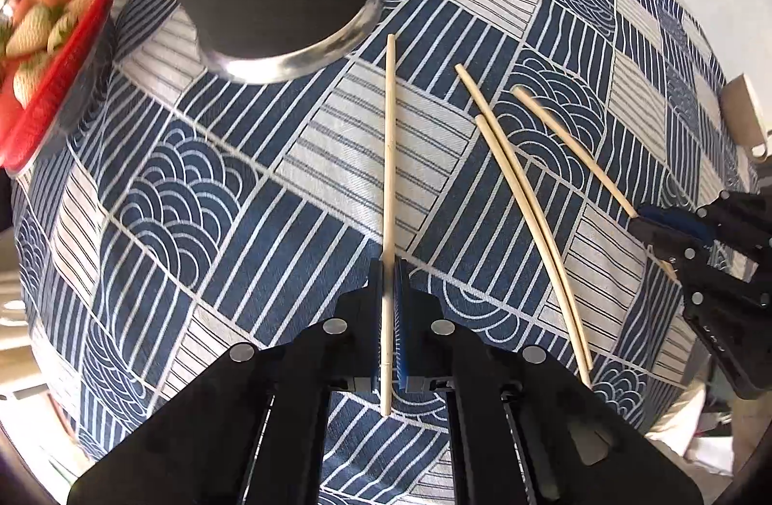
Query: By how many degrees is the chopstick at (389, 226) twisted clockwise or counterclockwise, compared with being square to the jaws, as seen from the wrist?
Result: 1° CW.
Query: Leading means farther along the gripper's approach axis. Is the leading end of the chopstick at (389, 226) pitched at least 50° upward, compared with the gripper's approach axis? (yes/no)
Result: Yes.
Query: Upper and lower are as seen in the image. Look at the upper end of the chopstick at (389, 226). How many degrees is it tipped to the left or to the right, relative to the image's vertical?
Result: 1° right.
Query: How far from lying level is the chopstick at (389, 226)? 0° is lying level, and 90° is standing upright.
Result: 1°.
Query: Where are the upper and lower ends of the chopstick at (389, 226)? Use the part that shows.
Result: (391, 34) and (385, 416)
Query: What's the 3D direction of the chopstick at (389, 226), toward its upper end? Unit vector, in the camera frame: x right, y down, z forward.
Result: x=0.01, y=-1.00, z=-0.01
